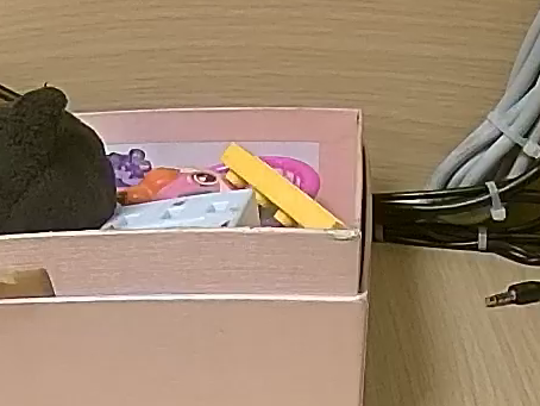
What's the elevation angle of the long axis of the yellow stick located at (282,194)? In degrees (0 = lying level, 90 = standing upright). 16 deg
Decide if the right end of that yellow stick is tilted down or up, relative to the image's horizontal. Down
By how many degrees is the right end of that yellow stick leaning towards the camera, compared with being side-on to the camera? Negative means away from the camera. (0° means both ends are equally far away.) 41
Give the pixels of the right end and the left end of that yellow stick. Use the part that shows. (341,238) and (222,152)
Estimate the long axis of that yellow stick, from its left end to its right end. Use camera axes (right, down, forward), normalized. x=0.60, y=0.46, z=-0.66
